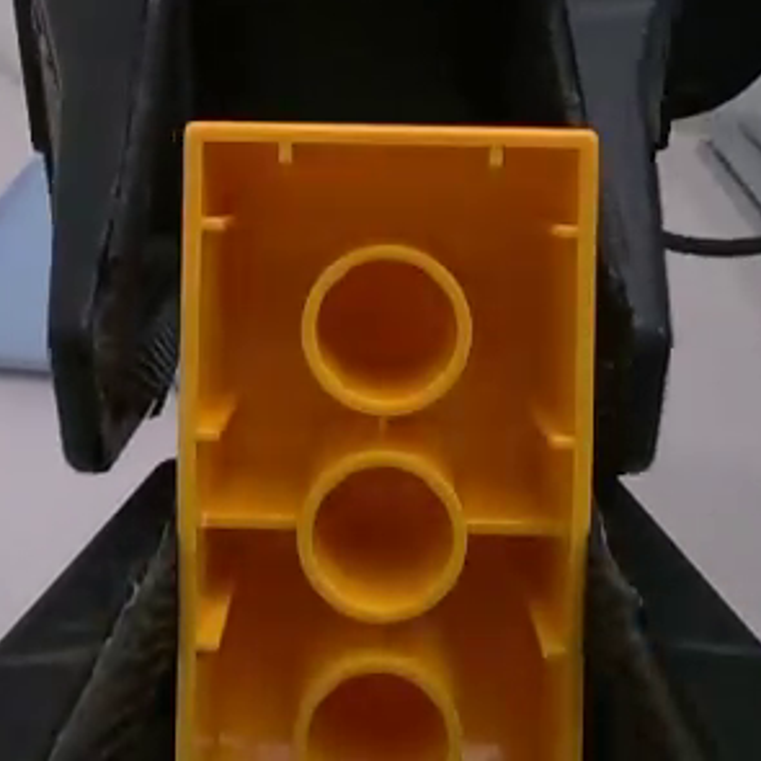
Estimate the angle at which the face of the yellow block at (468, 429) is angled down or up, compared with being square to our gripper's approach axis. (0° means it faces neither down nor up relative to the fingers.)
up by 28°

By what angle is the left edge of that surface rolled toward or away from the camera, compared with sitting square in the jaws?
toward the camera by 1°

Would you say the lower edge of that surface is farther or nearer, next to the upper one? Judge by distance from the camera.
farther

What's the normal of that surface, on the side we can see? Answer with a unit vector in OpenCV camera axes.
[0.03, 0.19, -0.98]

